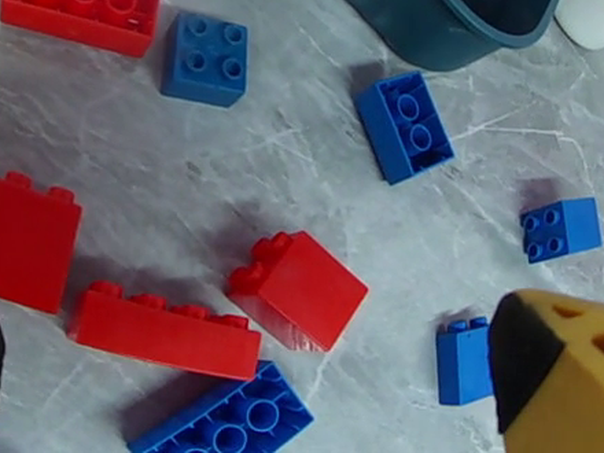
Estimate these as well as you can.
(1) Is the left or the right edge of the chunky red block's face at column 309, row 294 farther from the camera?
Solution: the right edge
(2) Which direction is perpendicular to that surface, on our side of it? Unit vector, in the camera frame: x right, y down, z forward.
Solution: [0.47, -0.15, -0.87]
